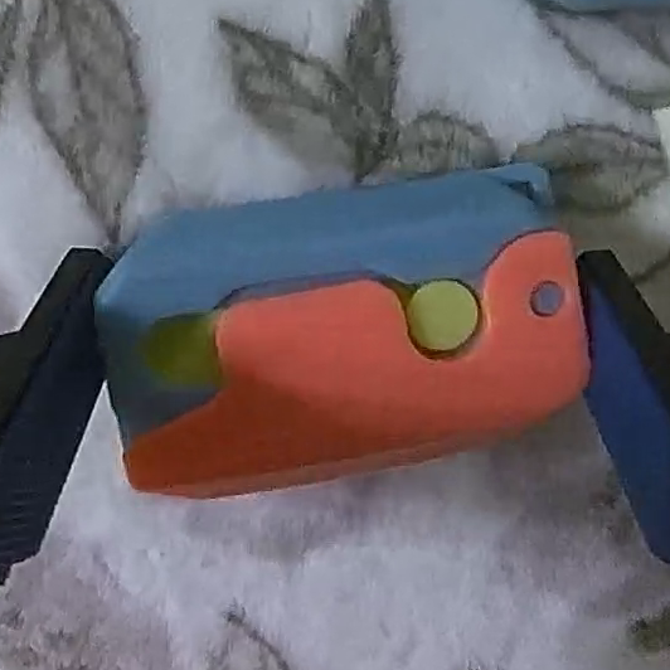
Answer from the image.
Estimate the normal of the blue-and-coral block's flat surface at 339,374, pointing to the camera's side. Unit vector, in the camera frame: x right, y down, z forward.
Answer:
x=0.00, y=0.17, z=-0.99
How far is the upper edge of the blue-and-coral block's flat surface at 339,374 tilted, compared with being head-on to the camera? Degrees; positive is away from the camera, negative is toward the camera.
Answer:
-13
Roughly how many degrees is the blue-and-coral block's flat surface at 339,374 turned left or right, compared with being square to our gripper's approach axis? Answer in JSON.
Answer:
{"direction": "left", "degrees": 1}
